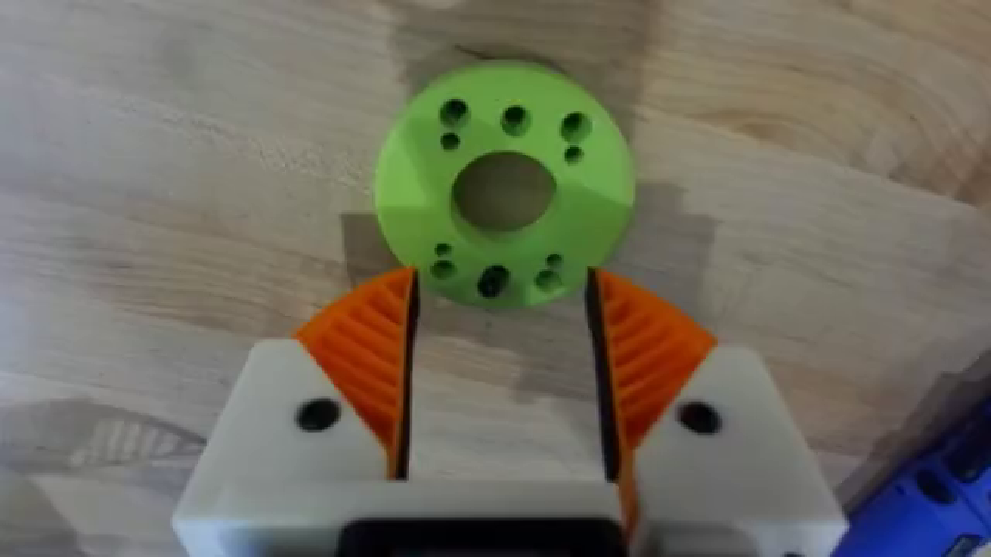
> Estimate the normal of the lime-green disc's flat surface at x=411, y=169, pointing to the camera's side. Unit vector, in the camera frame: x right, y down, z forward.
(0.02, 0.51, -0.86)
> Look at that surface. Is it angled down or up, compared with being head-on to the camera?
down
